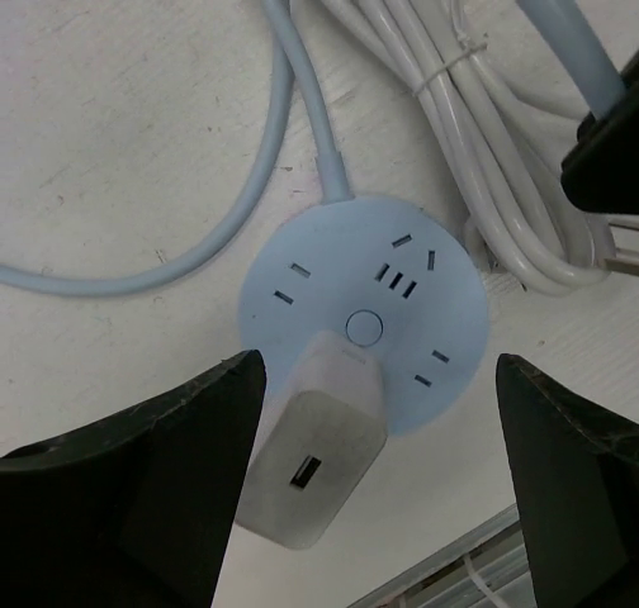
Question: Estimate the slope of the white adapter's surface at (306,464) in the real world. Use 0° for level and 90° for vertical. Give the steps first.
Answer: Normal (right, down, forward): [-0.06, 0.25, -0.97]
Up: [-0.08, 0.26, -0.96]
Result: 2°

